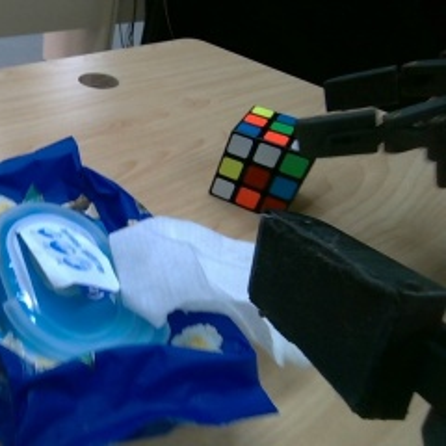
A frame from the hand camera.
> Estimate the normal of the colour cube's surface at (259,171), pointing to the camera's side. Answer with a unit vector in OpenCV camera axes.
x=-0.25, y=0.51, z=-0.82
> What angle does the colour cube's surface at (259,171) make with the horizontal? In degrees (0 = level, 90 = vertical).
89 degrees
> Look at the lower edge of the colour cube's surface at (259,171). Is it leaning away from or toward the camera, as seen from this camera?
away
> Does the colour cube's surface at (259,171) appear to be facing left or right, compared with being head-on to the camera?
left
